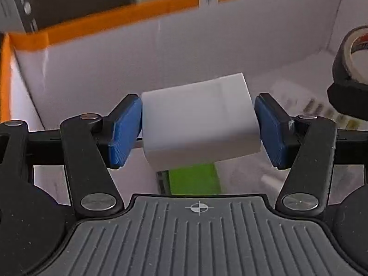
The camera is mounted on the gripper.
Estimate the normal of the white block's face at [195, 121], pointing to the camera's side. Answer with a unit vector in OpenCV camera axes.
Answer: [-0.15, -0.45, -0.88]
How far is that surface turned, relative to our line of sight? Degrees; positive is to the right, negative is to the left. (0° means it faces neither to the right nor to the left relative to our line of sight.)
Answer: -8
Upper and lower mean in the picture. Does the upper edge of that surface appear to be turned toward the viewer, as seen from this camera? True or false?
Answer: false
